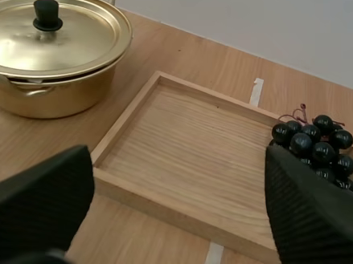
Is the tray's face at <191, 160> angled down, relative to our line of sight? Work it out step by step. Normal (right, down, forward): [0.14, -0.64, -0.76]
Result: No
